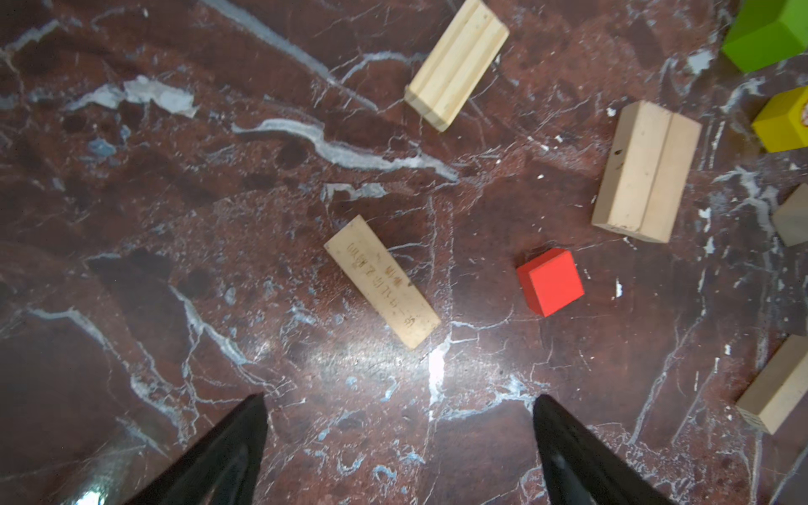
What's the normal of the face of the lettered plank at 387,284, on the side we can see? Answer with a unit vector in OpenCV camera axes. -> [0.19, 0.09, -0.98]
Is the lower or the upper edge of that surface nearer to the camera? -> upper
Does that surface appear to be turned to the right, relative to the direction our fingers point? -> yes
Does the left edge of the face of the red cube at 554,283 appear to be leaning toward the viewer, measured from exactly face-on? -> yes
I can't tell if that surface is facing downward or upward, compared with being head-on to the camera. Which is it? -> down
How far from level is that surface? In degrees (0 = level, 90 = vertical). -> 0 degrees
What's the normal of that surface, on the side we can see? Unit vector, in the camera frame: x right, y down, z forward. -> [0.18, 0.09, -0.98]
